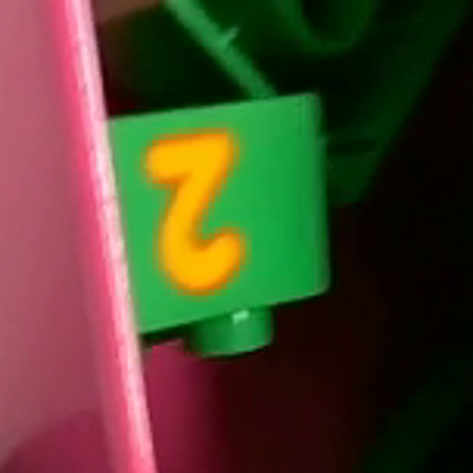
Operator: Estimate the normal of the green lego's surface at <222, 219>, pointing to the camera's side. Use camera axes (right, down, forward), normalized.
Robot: x=0.66, y=0.02, z=-0.75
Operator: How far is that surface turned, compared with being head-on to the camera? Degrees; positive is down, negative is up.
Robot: 0
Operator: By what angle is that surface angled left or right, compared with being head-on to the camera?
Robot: right by 41 degrees
